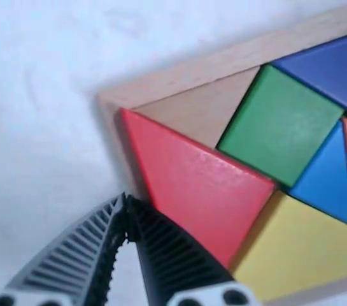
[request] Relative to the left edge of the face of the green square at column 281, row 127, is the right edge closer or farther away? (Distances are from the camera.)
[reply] Farther away
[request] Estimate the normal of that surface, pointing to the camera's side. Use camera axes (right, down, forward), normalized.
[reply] x=0.09, y=0.30, z=-0.95
